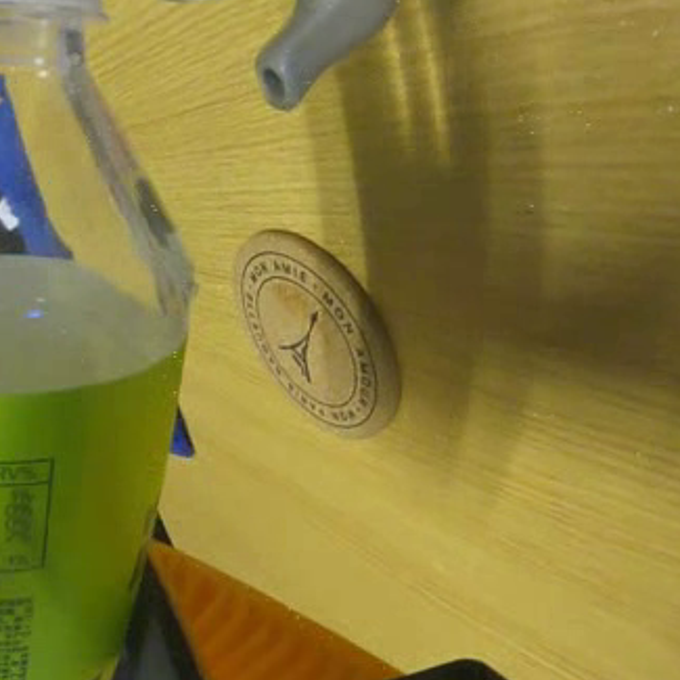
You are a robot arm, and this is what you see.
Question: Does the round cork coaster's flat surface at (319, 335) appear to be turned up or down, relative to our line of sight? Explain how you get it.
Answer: Normal (right, down, forward): x=-0.70, y=0.50, z=-0.51
Result: Down

